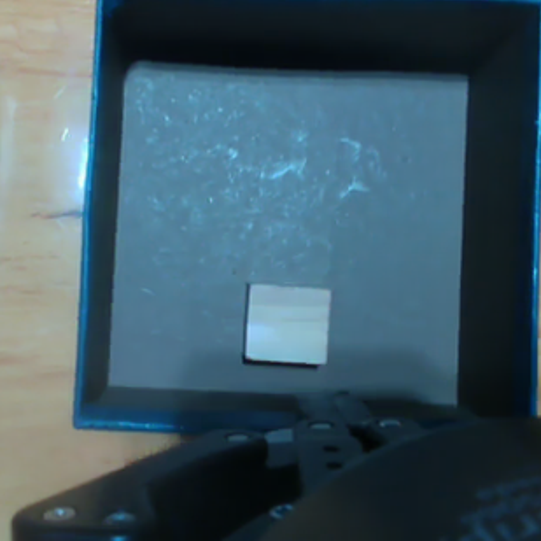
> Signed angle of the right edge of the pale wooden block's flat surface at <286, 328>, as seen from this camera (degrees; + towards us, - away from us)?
-7
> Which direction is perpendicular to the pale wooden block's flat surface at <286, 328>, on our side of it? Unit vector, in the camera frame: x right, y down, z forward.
(0.10, -0.01, -0.99)
